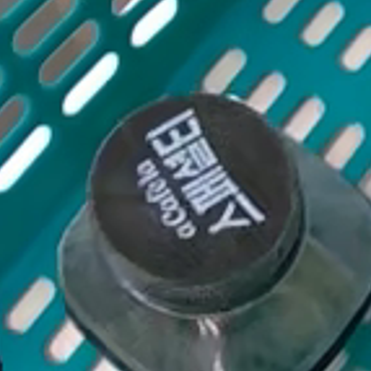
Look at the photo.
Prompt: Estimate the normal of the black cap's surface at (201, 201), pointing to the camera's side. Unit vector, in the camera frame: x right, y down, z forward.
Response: [-0.14, -0.34, -0.93]

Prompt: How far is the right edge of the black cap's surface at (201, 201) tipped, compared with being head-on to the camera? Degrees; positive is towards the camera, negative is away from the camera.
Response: 7

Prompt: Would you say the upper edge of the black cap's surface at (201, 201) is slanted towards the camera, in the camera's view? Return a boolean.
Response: false

